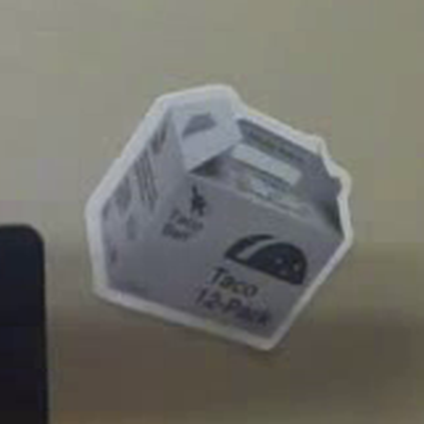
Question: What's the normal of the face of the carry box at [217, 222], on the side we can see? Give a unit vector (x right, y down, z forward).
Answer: x=0.16, y=0.07, z=-0.99

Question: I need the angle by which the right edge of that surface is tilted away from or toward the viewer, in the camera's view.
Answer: 9 deg away

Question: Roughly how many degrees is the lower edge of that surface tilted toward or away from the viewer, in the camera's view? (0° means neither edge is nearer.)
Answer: 5 deg away

